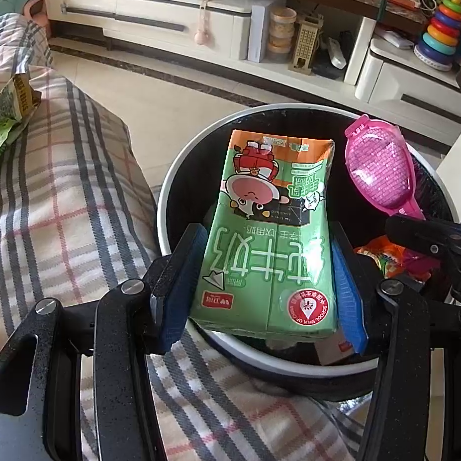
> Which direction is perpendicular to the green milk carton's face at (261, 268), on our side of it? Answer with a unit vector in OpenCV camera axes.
[-0.08, -0.43, -0.90]
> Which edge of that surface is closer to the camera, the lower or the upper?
lower
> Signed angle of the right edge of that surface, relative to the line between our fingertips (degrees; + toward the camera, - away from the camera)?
1
